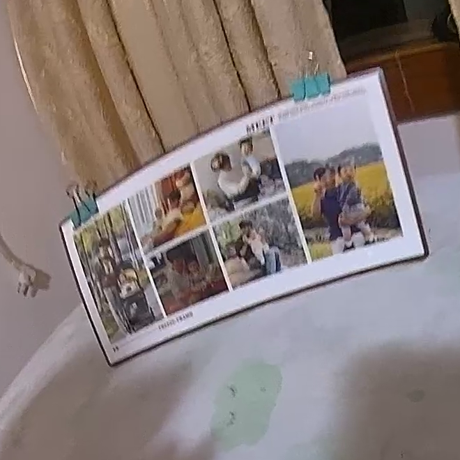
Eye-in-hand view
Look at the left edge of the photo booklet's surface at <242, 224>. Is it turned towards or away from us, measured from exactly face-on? Away.
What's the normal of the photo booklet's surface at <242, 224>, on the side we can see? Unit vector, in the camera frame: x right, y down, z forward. x=-0.38, y=0.07, z=-0.92
